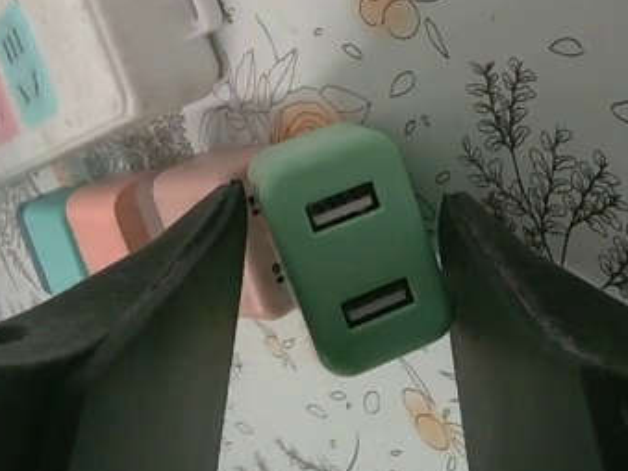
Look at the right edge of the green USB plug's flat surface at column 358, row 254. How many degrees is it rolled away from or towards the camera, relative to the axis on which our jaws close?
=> Away by 5 degrees
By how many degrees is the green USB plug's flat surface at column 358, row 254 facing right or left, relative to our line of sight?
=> Right by 5 degrees
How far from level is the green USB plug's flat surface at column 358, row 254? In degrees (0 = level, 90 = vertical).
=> 53 degrees
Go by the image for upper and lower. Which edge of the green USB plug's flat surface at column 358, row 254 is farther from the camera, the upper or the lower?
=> Lower
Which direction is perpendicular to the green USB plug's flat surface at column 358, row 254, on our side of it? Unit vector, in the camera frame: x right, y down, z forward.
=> (0.03, 0.20, -0.98)
